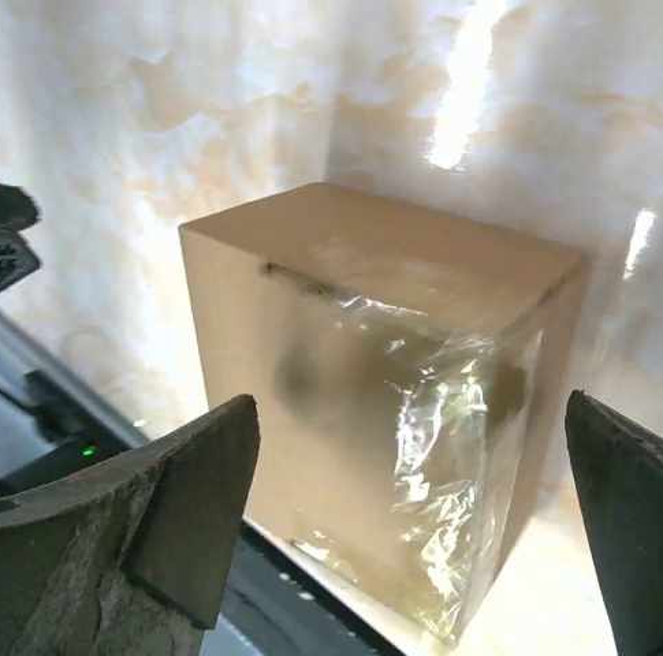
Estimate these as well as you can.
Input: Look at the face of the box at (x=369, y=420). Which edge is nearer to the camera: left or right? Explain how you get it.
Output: Normal (right, down, forward): x=-0.65, y=0.38, z=-0.66
Result: the right edge
